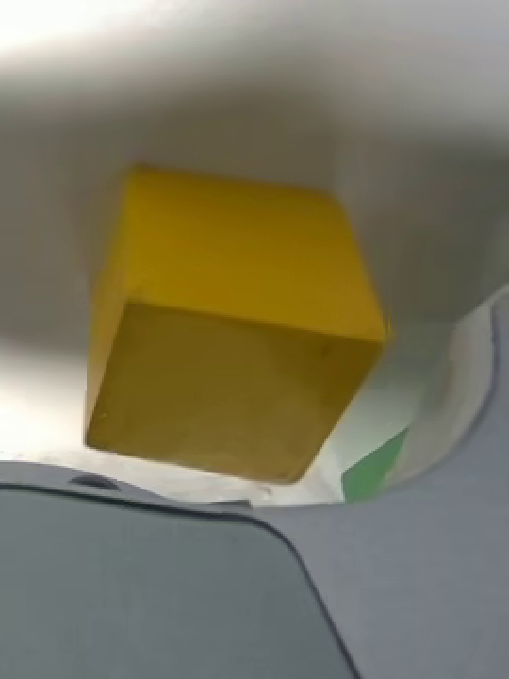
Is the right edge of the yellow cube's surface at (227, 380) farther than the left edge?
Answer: yes
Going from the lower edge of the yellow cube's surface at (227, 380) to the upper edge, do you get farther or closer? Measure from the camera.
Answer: closer
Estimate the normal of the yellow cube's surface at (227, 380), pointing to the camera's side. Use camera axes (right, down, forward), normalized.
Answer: x=0.13, y=0.65, z=-0.75
